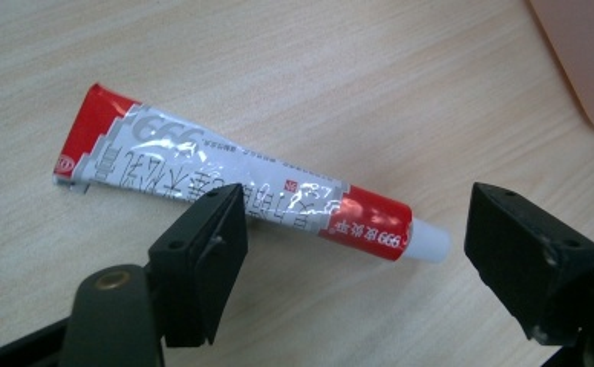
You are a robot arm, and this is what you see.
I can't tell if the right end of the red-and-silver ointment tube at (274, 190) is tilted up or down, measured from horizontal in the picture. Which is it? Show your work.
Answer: Ends: right (449, 247); left (72, 122)
Result: down
